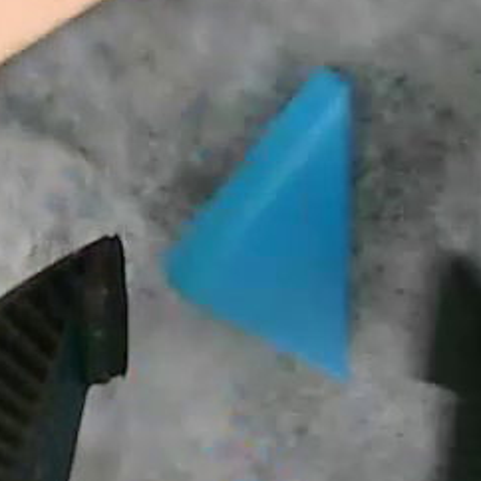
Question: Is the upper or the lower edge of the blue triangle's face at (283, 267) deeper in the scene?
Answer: lower

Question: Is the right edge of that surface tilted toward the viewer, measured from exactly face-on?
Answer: no

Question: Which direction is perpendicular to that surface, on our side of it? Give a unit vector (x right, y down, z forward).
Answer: x=0.32, y=0.53, z=-0.78

